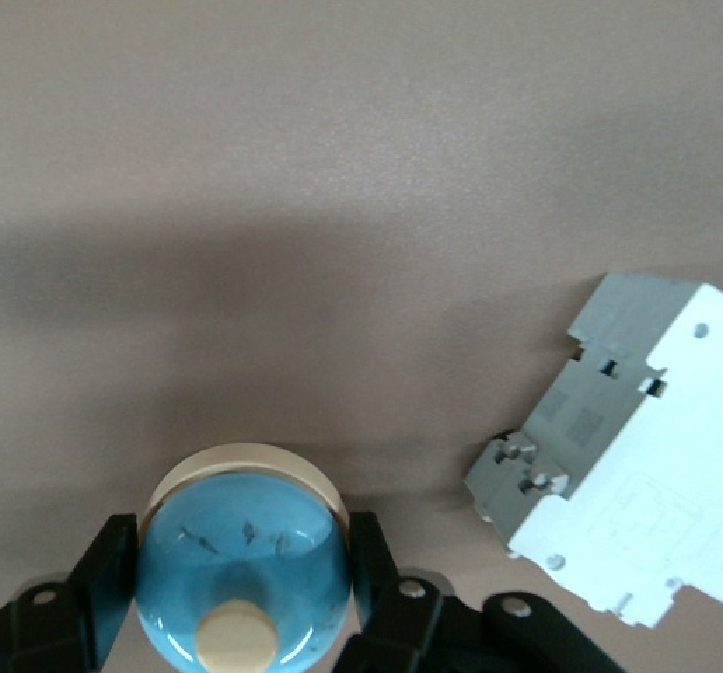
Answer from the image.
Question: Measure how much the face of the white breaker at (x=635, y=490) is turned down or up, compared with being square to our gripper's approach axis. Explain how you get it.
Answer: Normal (right, down, forward): x=0.13, y=0.19, z=-0.97
Fingers: x=-0.16, y=-0.11, z=0.98
Result: Down by 5°.

